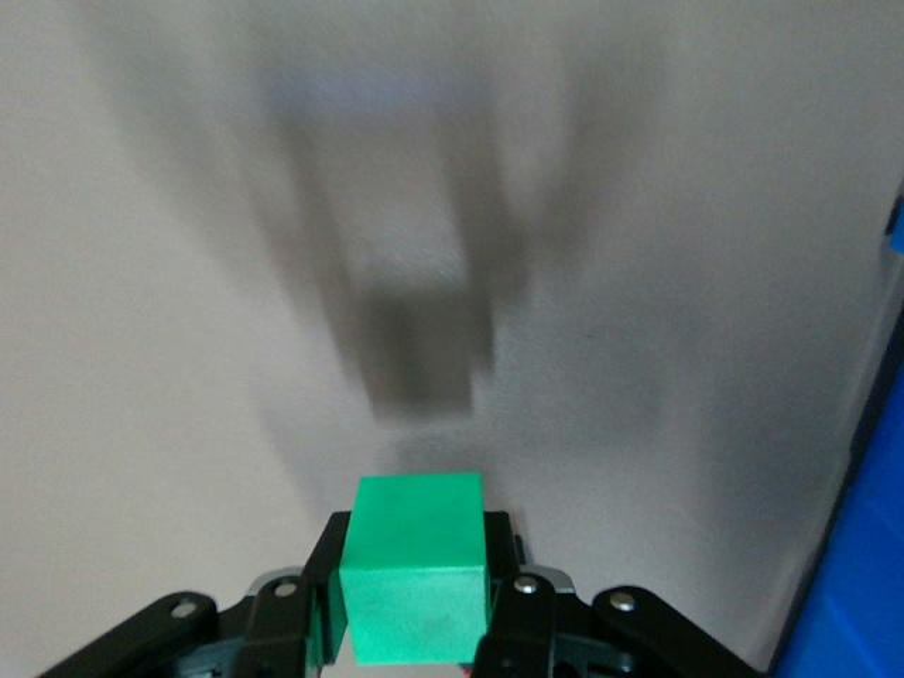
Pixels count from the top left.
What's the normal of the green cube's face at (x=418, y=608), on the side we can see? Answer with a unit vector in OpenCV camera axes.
[-0.02, 0.37, -0.93]

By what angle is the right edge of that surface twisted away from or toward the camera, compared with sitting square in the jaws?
toward by 1 deg

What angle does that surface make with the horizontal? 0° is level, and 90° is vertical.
10 deg

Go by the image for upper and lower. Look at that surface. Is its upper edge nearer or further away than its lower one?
nearer

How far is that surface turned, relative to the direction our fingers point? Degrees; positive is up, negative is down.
-15

